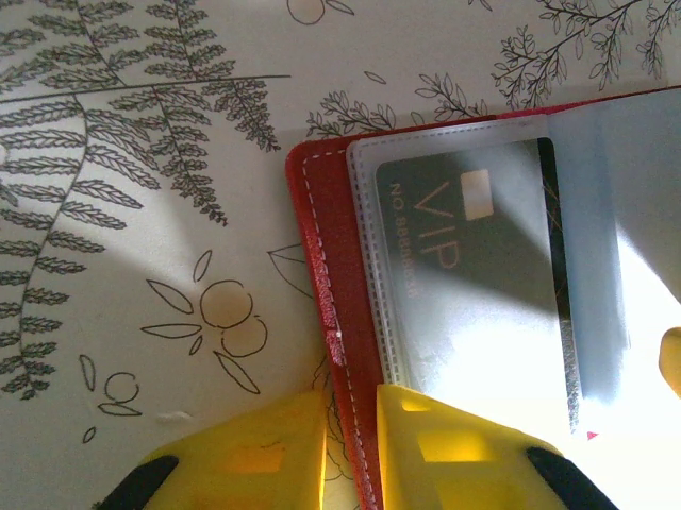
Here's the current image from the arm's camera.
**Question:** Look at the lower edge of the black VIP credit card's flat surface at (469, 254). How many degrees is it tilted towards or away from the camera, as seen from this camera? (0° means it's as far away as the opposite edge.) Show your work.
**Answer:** Normal (right, down, forward): x=0.40, y=0.05, z=-0.92
Result: away by 4 degrees

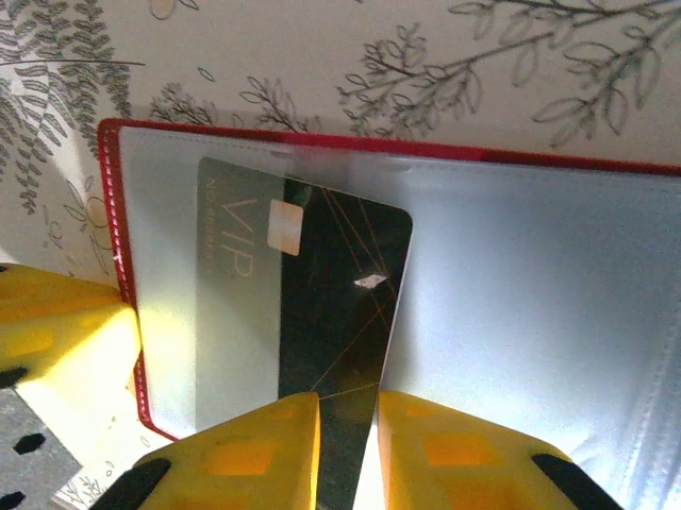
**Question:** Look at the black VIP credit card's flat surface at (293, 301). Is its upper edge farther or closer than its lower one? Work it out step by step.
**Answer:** Normal (right, down, forward): x=-0.42, y=0.24, z=-0.88
Result: closer

